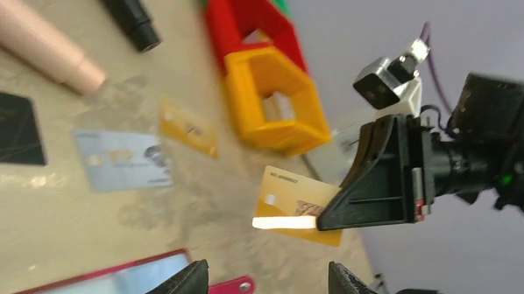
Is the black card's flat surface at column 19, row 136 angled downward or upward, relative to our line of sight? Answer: upward
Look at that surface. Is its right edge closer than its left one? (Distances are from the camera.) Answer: nope
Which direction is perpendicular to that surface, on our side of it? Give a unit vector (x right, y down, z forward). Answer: [0.80, -0.41, -0.44]
